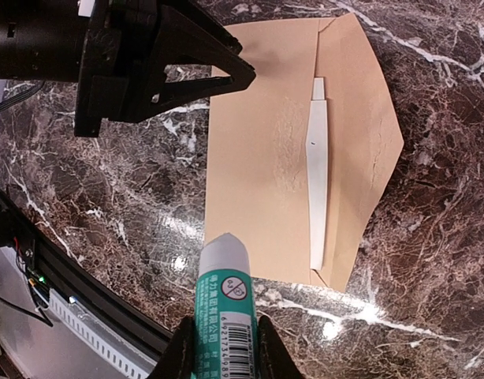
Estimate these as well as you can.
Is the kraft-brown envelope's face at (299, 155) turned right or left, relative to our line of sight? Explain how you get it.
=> Normal (right, down, forward): x=-0.36, y=0.04, z=-0.93
Result: Left.
